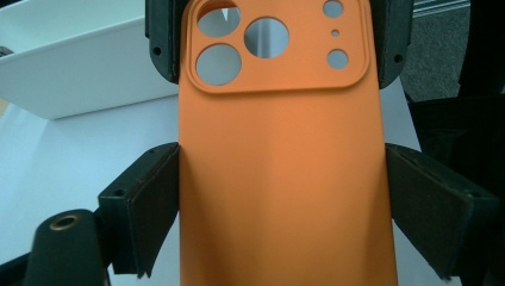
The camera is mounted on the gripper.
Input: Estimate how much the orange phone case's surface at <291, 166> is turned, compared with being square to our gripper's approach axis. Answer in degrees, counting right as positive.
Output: -5
